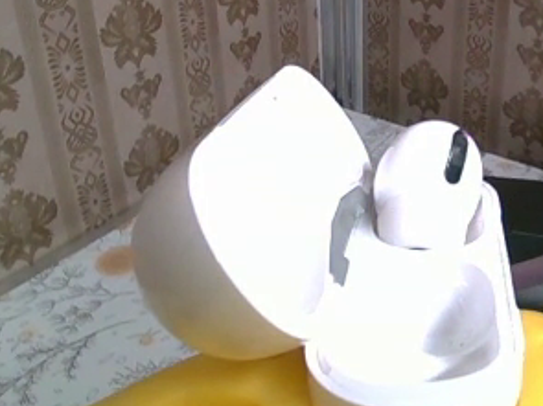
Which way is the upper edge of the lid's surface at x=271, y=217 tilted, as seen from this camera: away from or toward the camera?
away

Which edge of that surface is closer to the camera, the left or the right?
left

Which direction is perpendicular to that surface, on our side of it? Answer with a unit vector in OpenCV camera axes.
(0.78, -0.49, -0.39)

